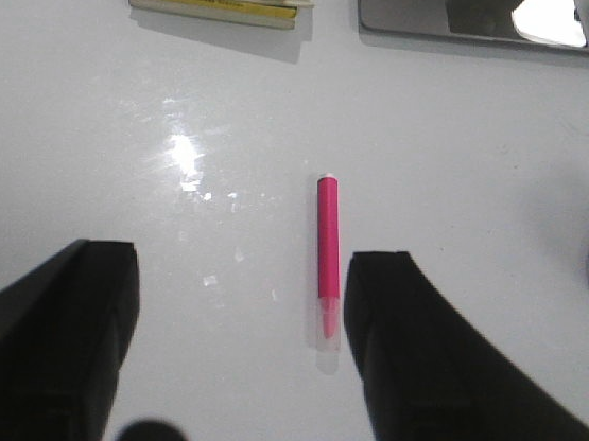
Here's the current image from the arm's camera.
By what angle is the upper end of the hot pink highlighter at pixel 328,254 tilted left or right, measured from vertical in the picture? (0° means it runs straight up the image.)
1° left
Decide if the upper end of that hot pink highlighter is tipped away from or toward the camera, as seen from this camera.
Away from the camera
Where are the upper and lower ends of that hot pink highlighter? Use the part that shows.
327,175 and 330,338
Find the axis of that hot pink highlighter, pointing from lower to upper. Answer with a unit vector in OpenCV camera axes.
[0.02, -0.94, 0.33]
